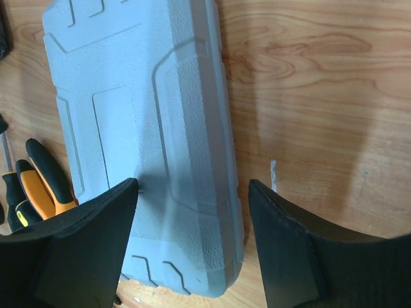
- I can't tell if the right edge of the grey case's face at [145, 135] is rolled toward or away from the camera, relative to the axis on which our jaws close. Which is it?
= toward
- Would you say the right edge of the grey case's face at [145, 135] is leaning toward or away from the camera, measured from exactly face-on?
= toward
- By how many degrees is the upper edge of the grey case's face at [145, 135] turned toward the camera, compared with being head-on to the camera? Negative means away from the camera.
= 9
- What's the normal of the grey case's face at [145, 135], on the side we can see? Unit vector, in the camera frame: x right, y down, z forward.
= (-0.44, 0.18, -0.88)
